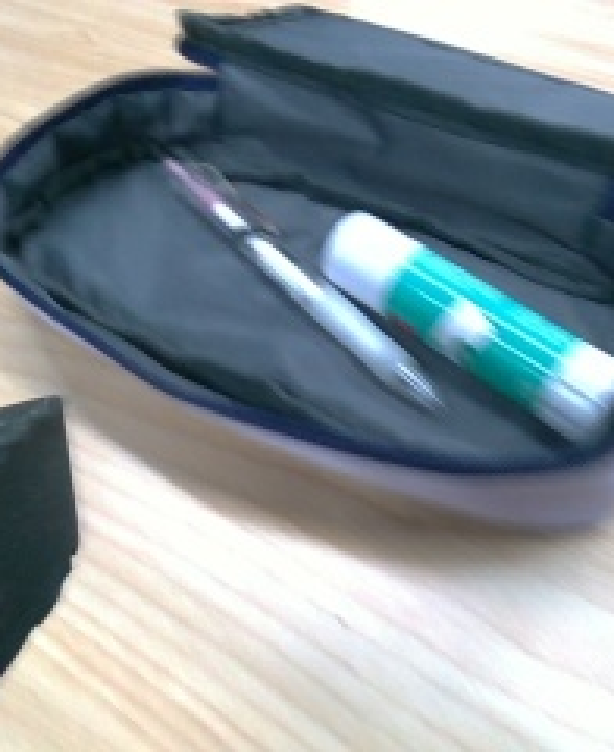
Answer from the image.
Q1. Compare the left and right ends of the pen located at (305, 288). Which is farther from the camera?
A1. Left

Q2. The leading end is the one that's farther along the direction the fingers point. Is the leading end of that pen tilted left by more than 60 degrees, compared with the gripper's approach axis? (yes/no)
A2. No

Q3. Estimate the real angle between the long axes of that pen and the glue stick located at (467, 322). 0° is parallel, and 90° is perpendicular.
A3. 10 degrees

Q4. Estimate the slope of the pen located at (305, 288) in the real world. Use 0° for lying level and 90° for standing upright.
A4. 5 degrees

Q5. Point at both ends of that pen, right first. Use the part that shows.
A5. (440, 408) and (161, 161)

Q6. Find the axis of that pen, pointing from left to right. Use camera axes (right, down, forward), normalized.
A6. x=0.58, y=0.59, z=-0.56

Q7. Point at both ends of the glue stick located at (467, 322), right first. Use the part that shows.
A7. (613, 410) and (328, 237)

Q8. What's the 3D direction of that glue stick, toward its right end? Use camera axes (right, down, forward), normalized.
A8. x=0.71, y=0.53, z=-0.47

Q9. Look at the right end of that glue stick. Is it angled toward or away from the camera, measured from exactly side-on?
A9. Toward

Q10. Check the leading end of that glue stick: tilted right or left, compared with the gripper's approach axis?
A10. Left

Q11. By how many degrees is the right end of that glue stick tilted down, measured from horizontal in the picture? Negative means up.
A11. 31

